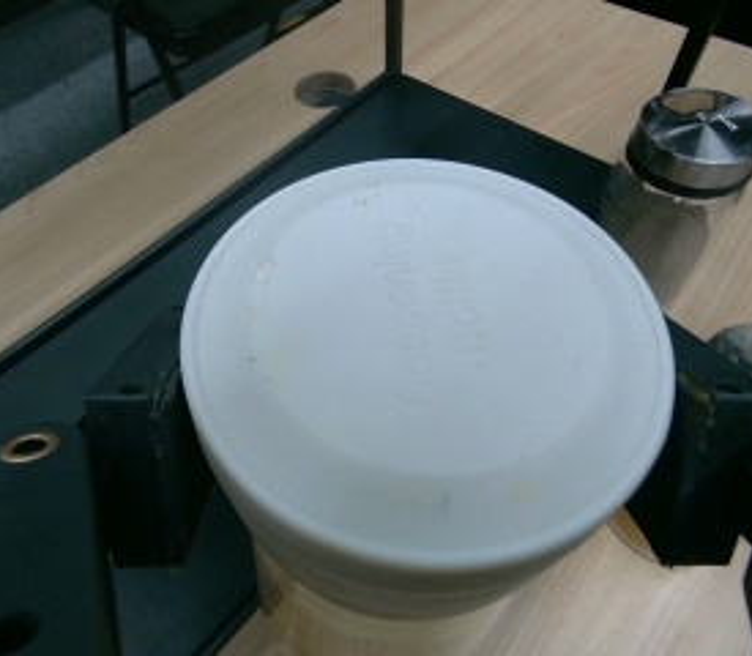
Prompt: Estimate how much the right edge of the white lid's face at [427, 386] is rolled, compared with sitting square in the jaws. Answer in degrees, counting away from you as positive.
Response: 2

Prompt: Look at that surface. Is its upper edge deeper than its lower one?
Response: Yes.

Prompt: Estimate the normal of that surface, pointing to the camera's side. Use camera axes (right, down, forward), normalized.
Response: [0.06, -0.55, -0.83]

